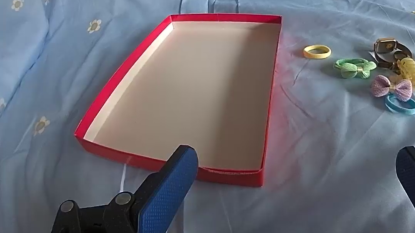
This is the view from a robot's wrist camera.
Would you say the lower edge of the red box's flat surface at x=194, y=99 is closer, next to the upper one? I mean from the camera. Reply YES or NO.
YES
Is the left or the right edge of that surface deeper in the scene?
left
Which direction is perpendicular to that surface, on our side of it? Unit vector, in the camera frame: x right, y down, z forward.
[-0.21, -0.66, -0.72]
